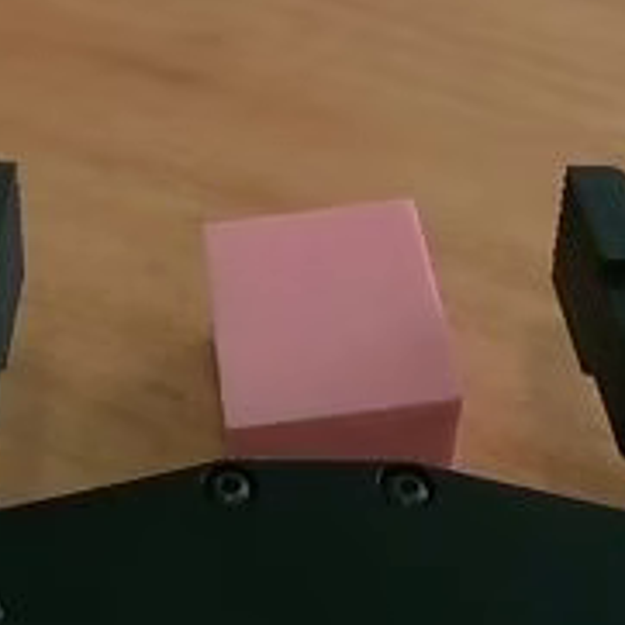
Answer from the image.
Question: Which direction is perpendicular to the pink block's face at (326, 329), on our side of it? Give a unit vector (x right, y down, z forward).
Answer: x=-0.02, y=-0.48, z=-0.88

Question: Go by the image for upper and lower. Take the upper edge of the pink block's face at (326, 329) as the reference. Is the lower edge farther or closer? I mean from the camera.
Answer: closer

